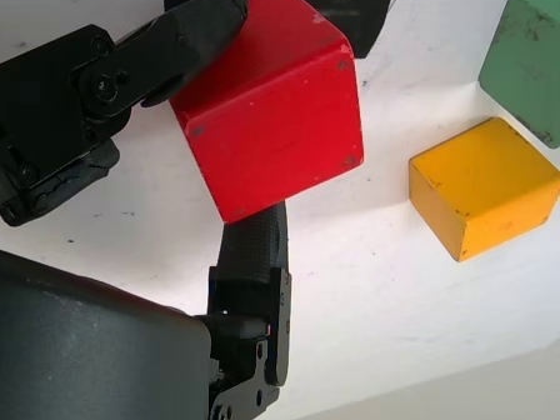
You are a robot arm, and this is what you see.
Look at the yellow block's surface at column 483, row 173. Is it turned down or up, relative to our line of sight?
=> up
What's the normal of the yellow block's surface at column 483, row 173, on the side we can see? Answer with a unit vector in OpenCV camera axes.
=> (-0.14, -0.51, -0.85)
